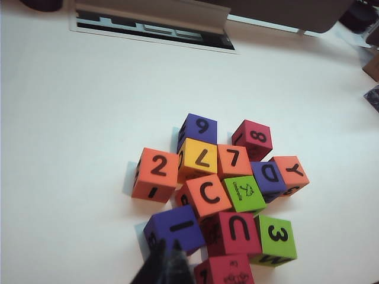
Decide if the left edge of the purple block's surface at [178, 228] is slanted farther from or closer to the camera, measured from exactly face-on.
Closer.
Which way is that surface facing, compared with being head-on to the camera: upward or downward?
Up.
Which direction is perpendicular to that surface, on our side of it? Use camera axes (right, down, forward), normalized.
[0.33, -0.57, -0.75]
